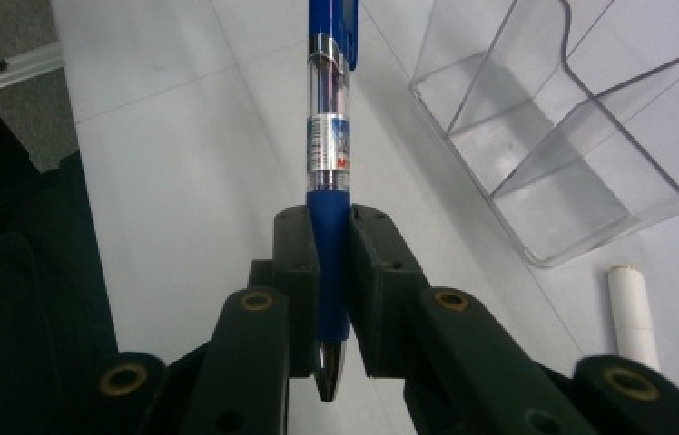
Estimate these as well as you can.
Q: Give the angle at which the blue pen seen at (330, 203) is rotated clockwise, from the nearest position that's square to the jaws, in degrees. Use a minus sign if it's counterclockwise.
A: -1
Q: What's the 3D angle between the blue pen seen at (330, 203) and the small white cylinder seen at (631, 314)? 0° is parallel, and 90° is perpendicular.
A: 23 degrees
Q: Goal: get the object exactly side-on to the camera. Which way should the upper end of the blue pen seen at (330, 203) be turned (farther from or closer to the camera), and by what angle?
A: Turn it 1 degree farther from the camera
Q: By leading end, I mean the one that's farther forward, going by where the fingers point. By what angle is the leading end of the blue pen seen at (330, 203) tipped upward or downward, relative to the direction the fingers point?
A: 75 degrees up
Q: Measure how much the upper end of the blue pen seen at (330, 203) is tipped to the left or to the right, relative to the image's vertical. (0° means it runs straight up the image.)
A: 0 degrees
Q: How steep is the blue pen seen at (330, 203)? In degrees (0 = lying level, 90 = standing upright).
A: 23 degrees
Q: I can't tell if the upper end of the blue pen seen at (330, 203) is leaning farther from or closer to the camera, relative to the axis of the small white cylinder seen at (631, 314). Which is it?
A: Closer
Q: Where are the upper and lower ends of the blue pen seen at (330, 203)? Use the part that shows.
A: (328, 0) and (331, 401)
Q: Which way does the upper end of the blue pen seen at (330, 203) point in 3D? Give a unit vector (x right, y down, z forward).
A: (-0.01, -1.00, -0.05)
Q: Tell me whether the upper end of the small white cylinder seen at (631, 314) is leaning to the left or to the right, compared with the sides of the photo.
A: Left
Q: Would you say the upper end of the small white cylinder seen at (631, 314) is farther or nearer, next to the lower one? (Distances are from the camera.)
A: Farther
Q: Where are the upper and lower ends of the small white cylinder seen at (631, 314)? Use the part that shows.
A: (624, 265) and (639, 367)
